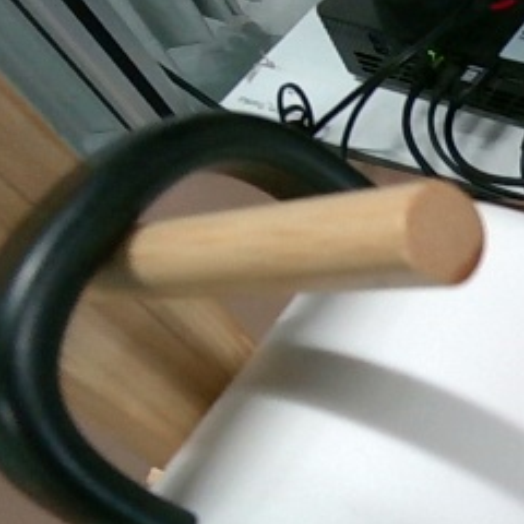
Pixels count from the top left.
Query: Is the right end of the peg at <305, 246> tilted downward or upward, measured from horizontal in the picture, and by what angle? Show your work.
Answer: Ends: right <485, 228>; left <98, 268>
Result: 6° up
